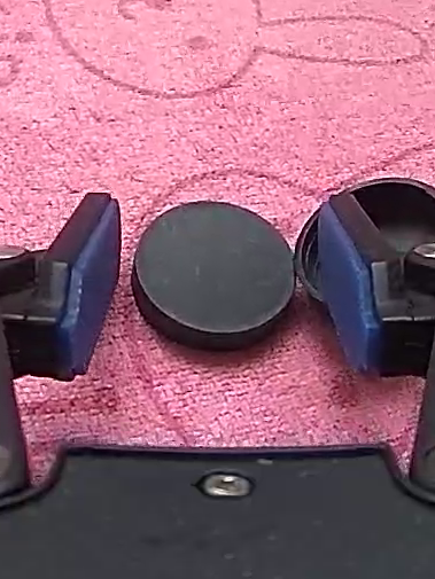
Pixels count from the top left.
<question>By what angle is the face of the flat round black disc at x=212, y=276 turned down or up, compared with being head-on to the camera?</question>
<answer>up by 35°</answer>
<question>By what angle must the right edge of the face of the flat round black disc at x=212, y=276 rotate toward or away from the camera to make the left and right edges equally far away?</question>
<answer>turn it toward the camera by 8°</answer>
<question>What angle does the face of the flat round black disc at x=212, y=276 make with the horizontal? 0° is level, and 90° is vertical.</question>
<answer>1°</answer>
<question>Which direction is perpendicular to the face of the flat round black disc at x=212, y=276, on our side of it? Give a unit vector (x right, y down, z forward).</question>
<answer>x=0.11, y=-0.56, z=-0.82</answer>
